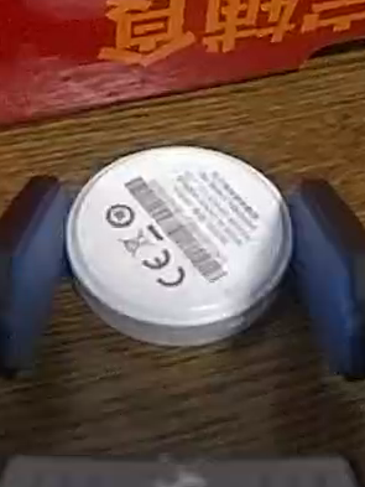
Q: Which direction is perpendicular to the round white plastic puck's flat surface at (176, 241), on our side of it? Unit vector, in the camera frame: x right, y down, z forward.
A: x=-0.02, y=-0.36, z=-0.93
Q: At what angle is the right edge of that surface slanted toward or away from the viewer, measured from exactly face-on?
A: 2 degrees toward.
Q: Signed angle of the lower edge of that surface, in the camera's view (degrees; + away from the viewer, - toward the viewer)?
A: -21
